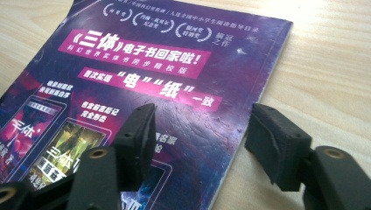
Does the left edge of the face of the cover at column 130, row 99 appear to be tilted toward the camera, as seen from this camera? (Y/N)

N

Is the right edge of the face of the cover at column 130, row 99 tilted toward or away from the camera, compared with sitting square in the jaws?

toward

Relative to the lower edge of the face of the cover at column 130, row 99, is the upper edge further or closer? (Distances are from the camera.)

further

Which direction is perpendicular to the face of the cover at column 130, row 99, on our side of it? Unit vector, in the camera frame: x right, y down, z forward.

(-0.19, -0.42, -0.89)

